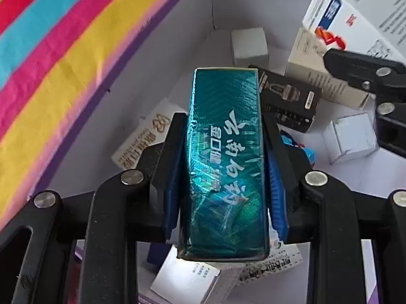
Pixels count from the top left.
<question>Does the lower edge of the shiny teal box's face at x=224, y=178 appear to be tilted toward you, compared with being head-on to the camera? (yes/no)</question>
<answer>yes</answer>
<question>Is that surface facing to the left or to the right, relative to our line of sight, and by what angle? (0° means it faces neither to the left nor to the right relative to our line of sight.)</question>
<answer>0°</answer>
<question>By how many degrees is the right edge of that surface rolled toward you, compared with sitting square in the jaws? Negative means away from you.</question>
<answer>1</answer>
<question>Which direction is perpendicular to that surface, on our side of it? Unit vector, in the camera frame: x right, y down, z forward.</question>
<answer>[-0.07, -0.32, -0.94]</answer>
